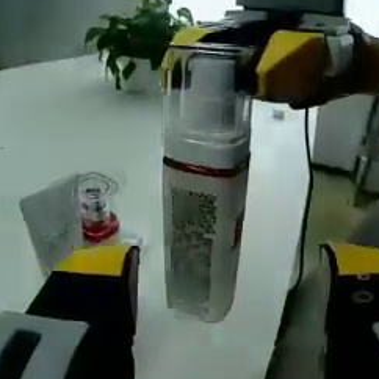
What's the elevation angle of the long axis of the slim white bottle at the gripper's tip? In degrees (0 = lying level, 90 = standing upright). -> 81 degrees
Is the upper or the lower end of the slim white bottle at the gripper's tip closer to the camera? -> upper
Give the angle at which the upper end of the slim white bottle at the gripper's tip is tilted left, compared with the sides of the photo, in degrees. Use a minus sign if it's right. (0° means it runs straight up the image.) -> 0
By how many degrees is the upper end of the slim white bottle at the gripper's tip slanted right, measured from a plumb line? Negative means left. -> -7
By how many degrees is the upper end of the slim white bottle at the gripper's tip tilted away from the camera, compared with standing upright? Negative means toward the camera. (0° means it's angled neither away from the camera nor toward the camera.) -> 4
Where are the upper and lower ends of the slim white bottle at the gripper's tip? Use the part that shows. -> 207,44 and 206,321
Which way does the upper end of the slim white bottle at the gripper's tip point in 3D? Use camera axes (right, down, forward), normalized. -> x=-0.01, y=-0.89, z=-0.45
